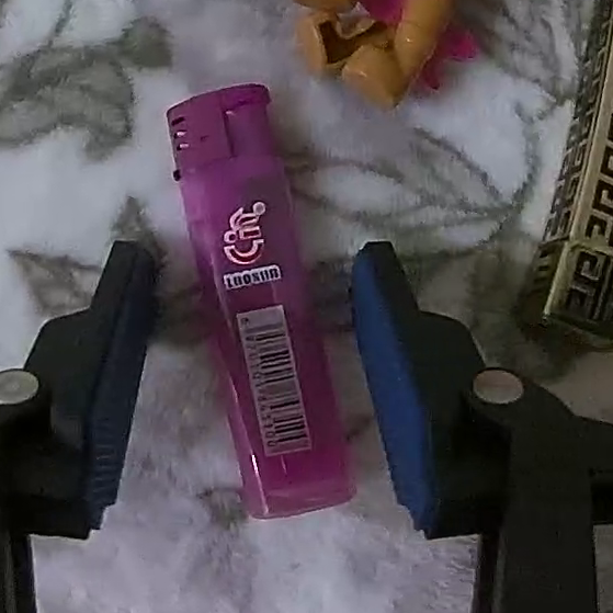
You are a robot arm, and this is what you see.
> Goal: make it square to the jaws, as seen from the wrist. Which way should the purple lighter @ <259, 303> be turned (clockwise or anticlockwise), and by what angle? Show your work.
Ends: upper <217, 89>; lower <302, 515>
Axis, lower to upper (right, down, forward): (-0.20, -0.98, -0.03)
Fingers: (-0.09, -0.55, 0.83)
Result: turn it clockwise by 13°
